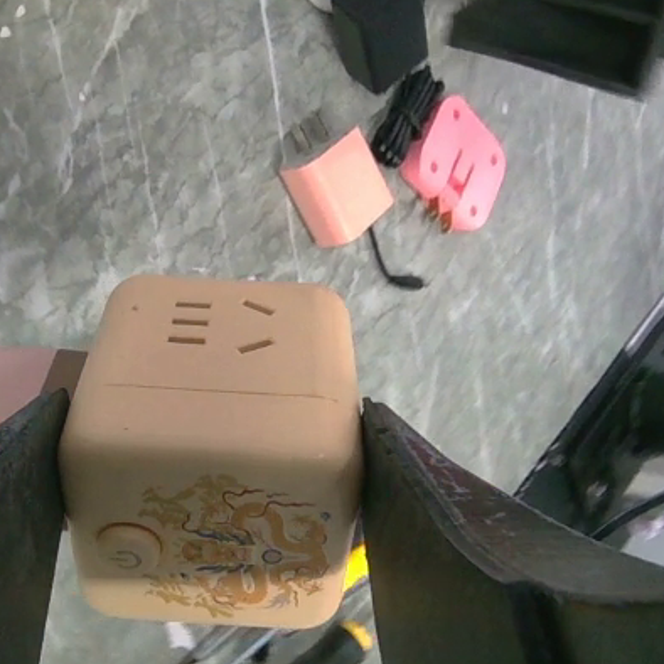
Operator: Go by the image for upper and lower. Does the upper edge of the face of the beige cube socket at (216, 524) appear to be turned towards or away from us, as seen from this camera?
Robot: Towards.
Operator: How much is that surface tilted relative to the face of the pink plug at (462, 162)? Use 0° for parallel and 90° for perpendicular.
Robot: 46°.
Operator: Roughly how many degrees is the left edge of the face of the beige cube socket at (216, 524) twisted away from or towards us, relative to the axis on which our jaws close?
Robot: Away by 3°.
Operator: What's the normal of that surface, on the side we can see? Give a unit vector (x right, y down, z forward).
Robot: (0.05, 0.50, -0.87)
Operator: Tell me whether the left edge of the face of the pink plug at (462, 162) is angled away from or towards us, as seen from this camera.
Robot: Towards.
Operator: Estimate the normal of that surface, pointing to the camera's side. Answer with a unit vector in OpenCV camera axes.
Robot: (0.67, 0.05, -0.74)
